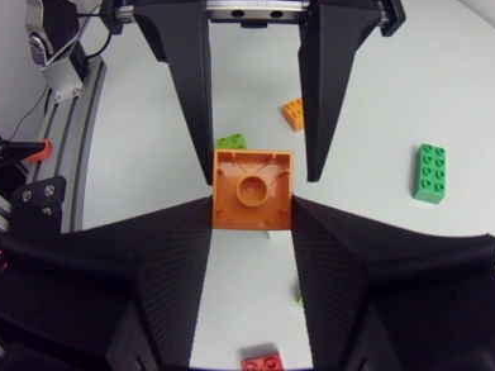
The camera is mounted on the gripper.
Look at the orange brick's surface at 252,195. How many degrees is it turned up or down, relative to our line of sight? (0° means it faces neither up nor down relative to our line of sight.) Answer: 0°
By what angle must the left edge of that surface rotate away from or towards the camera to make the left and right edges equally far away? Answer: turn it 1° away from the camera
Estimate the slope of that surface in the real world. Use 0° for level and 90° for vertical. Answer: 28°
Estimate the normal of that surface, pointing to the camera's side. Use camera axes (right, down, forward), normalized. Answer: [0.01, -0.04, -1.00]
